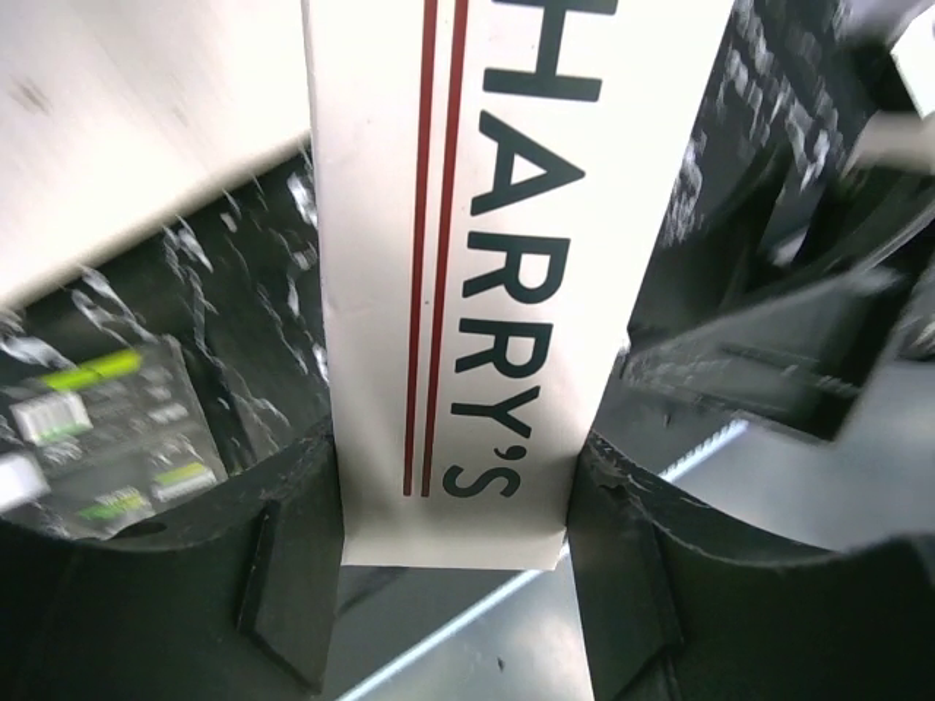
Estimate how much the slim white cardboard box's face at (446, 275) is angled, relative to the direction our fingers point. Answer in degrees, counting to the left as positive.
-2
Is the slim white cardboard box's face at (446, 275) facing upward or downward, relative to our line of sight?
Down
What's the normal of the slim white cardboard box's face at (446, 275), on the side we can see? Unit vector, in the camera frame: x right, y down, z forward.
x=0.03, y=0.56, z=-0.83
